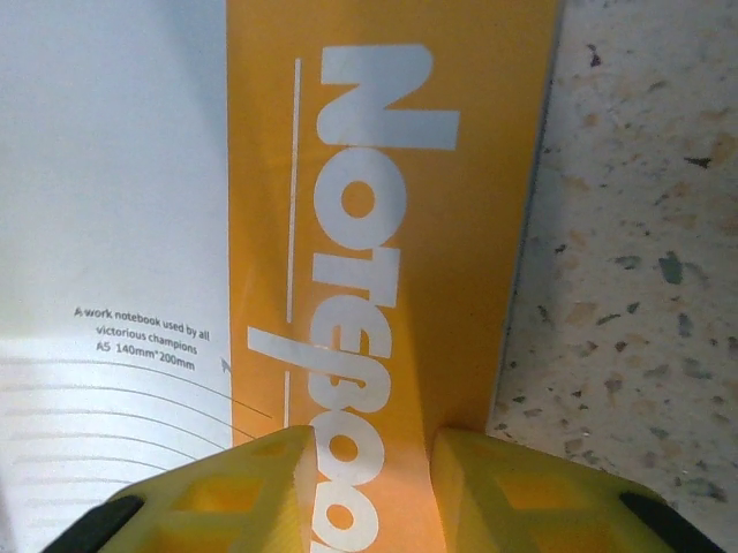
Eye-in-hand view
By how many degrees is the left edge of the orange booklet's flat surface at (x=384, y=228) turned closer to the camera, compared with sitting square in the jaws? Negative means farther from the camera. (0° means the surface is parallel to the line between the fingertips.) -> -22
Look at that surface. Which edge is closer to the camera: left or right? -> The right edge.
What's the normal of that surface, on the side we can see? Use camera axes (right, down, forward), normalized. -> x=-0.38, y=0.22, z=-0.90
